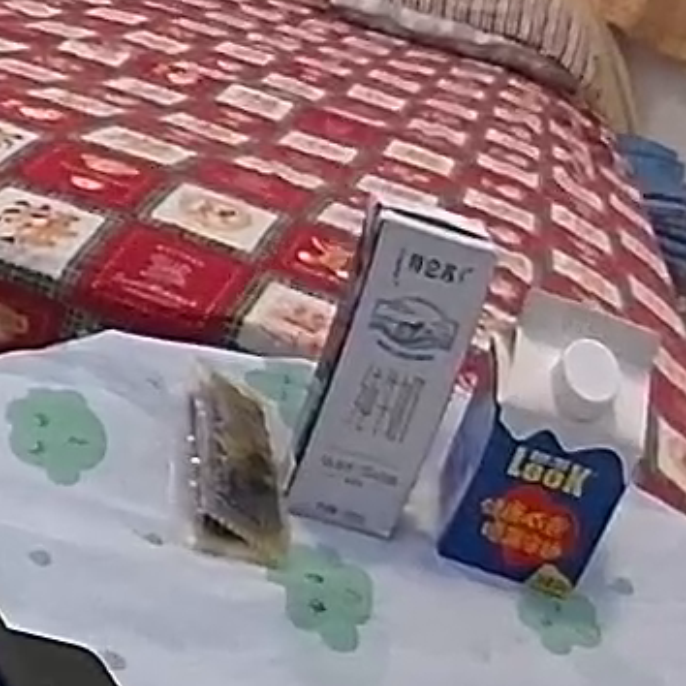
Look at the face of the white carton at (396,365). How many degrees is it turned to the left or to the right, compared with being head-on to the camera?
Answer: To the right by 8 degrees
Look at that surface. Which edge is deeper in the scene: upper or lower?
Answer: The lower edge
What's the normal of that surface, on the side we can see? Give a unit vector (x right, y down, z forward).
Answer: [0.08, 0.38, -0.92]
